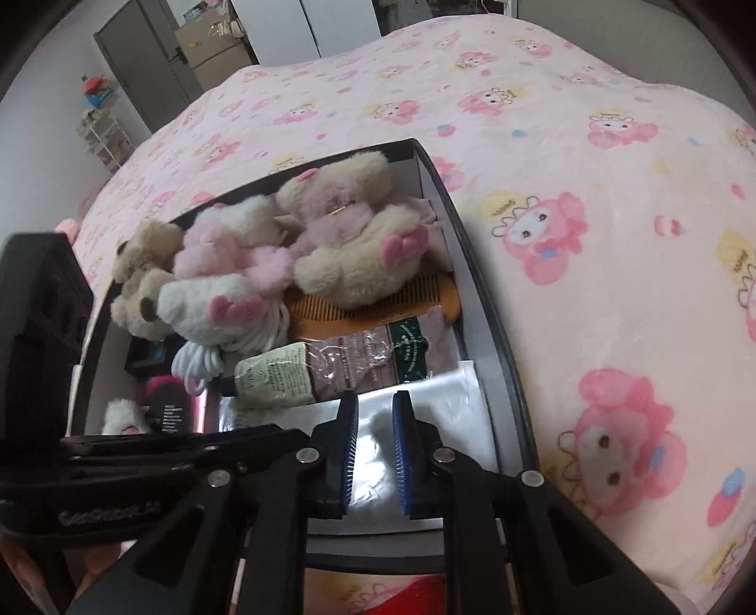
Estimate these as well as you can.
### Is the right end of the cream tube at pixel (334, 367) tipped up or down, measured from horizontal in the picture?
up

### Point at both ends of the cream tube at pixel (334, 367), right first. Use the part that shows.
(449, 339) and (219, 391)

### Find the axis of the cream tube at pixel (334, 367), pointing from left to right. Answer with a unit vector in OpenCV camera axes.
[0.97, -0.25, -0.05]

